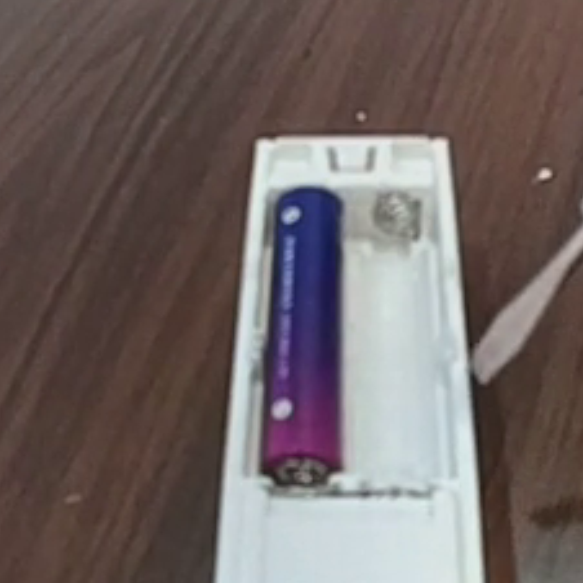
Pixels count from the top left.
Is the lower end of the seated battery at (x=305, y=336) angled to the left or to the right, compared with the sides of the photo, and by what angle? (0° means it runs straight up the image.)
left by 1°
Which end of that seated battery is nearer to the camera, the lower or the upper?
lower
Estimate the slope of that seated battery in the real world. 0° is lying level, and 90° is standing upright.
1°
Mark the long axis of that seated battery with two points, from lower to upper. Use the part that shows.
(x=301, y=486) and (x=309, y=186)
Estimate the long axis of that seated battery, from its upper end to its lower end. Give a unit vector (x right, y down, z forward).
x=-0.03, y=0.78, z=-0.63
